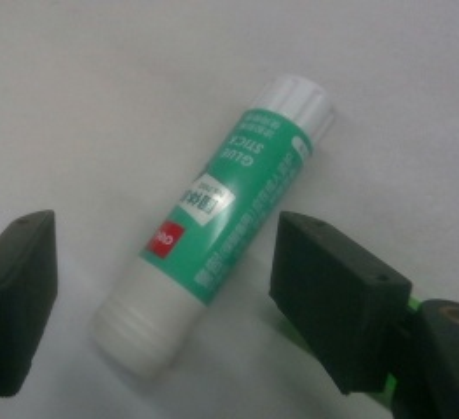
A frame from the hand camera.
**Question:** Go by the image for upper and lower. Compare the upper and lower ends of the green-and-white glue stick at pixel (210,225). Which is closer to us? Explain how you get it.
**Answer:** Ends: lower (115,359); upper (312,82)
Axis, upper to lower (right, down, forward): [-0.54, 0.79, -0.27]
Result: Lower

